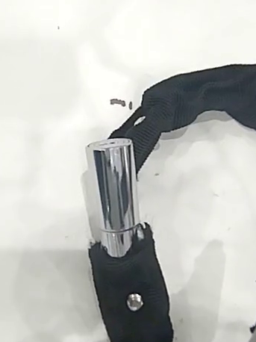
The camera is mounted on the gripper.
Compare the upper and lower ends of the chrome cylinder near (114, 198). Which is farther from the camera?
Lower

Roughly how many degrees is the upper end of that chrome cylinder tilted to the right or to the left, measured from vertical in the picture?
Left by 3 deg

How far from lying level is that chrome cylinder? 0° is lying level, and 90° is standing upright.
34 deg

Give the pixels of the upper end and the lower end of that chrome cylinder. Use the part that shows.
(112, 139) and (117, 257)

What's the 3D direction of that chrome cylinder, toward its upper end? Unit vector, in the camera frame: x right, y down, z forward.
(-0.03, -0.96, -0.27)

